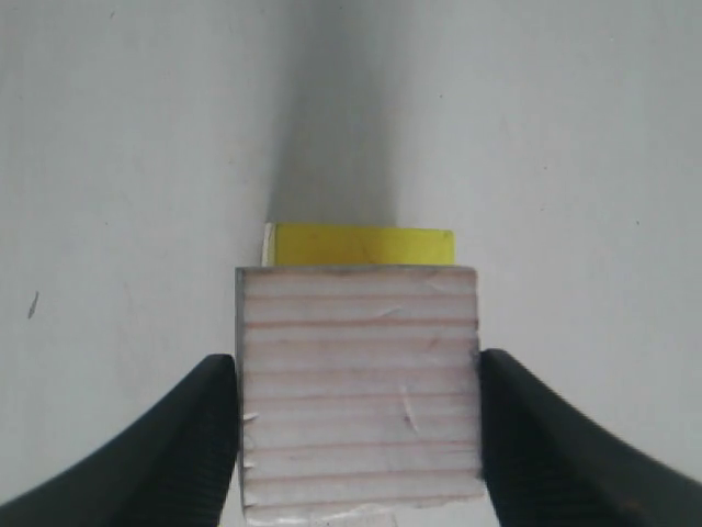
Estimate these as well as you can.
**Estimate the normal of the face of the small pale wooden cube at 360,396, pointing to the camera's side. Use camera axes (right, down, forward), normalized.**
x=0.19, y=-0.07, z=-0.98

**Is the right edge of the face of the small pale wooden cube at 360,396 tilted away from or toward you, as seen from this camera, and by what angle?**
12 degrees away from me.

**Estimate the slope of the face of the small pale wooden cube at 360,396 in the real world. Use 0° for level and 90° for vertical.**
2 degrees.

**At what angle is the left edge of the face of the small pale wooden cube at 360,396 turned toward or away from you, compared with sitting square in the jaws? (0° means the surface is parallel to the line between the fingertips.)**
10 degrees toward me.

